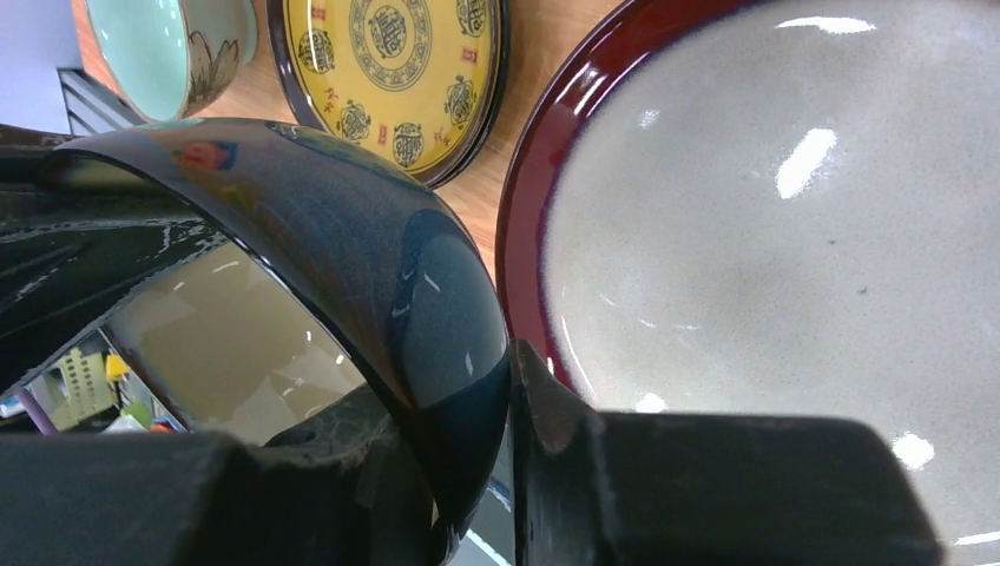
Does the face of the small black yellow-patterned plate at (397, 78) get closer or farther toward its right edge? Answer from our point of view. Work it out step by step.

Normal (right, down, forward): (-0.54, 0.36, -0.76)
Result: Closer

